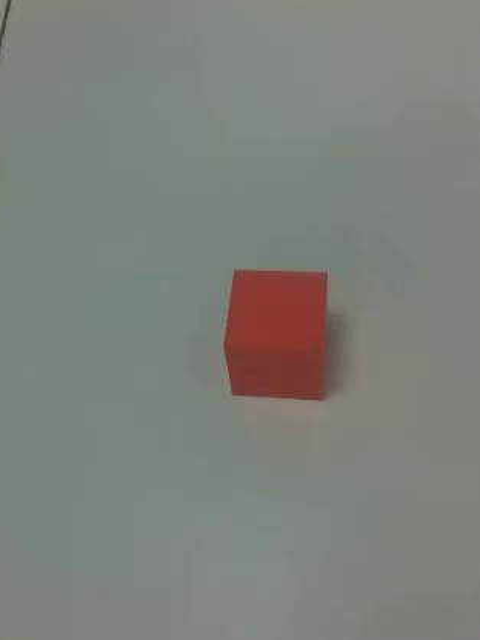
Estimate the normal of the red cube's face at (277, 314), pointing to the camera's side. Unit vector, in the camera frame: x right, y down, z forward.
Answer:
(-0.09, -0.58, -0.81)
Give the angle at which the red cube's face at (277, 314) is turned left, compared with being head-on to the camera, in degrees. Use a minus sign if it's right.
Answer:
4
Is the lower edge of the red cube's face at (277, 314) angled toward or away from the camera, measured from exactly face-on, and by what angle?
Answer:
36 deg toward
